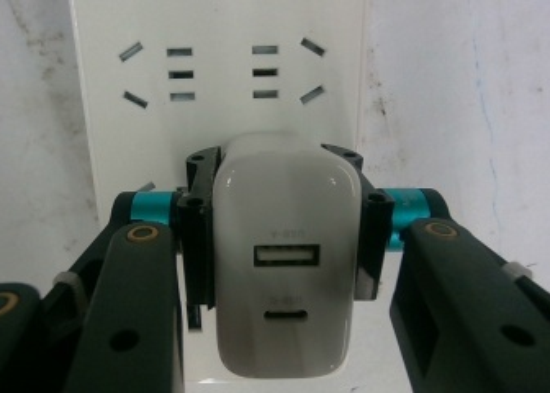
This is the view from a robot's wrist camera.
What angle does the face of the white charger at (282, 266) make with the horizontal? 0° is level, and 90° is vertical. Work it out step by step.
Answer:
Normal (right, down, forward): (0.09, 0.26, -0.96)
Up: (0.11, 0.26, -0.96)
Result: 1 degree
